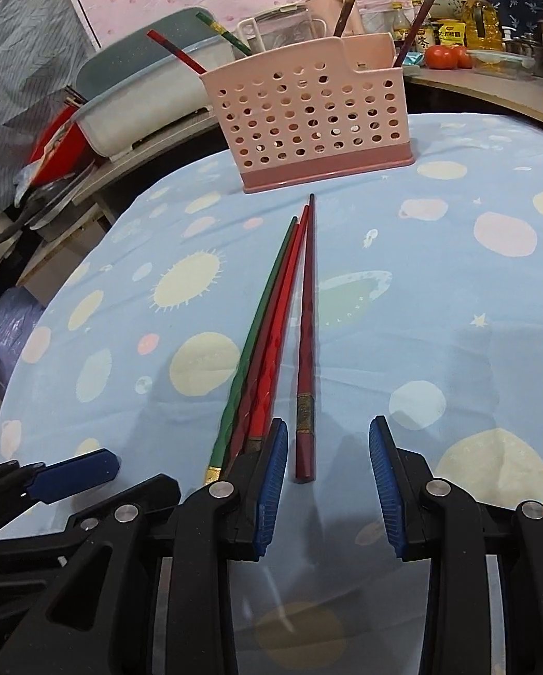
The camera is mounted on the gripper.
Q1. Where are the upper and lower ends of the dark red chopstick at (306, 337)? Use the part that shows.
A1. (311, 193) and (304, 482)

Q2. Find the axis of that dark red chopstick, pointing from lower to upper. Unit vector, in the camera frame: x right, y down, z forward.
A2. (0.09, -0.78, 0.62)

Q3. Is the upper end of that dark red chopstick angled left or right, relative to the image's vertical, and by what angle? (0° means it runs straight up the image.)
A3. right by 1 degree

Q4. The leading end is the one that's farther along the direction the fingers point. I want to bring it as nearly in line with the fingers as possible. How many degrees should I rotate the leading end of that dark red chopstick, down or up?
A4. turn it down by 38 degrees

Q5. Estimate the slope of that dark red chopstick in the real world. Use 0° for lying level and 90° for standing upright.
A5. 1 degree

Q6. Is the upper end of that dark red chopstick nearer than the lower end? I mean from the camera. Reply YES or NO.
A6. NO

